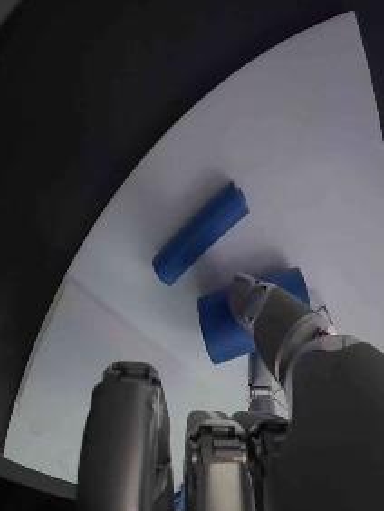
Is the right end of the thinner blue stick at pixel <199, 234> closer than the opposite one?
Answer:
Yes
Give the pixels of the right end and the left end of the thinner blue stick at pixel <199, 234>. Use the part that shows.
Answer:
<243, 194> and <158, 278>
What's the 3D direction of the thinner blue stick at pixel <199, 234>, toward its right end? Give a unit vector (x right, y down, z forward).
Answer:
(0.73, -0.59, -0.33)
